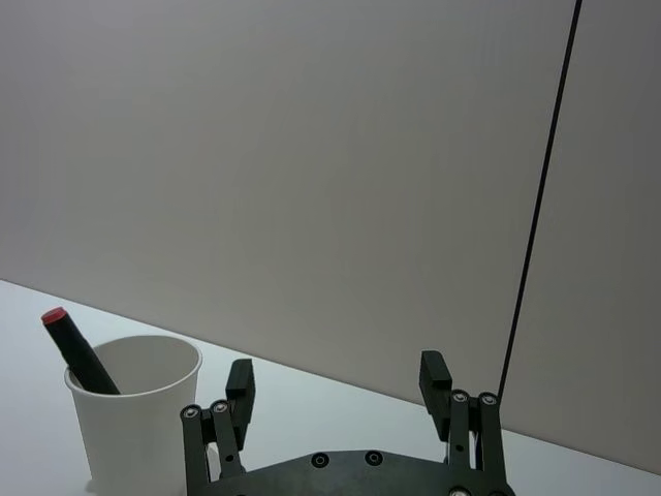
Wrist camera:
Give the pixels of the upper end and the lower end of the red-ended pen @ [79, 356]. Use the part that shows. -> [49, 311] and [109, 400]
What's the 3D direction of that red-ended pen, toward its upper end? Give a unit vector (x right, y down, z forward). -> [-0.36, -0.88, -0.30]
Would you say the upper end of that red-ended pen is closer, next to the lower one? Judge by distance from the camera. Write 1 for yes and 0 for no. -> 1
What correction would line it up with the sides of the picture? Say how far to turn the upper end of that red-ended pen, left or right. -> Turn it right by 34 degrees.
